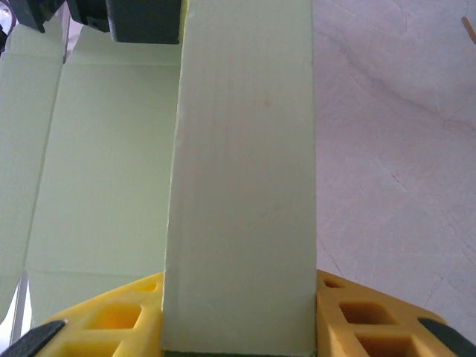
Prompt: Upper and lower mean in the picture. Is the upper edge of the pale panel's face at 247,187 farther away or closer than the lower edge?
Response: Farther away

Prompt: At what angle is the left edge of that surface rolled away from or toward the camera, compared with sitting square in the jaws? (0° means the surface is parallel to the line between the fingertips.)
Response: Toward by 5 deg

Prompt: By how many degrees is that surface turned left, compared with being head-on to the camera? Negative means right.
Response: -7

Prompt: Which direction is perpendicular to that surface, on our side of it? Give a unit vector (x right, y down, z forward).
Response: x=0.08, y=-0.21, z=-0.97

